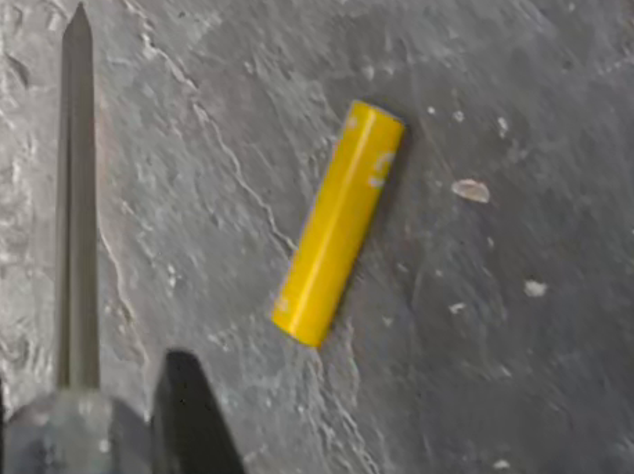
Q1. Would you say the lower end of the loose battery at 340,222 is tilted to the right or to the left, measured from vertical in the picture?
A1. Left.

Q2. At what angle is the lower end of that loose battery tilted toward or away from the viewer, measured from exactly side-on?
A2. 8 degrees away.

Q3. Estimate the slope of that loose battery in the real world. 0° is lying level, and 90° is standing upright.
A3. 0 degrees.

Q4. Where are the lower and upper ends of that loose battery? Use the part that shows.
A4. 294,340 and 384,109

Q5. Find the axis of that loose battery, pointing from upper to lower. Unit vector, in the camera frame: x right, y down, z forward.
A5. (-0.41, 0.90, 0.16)

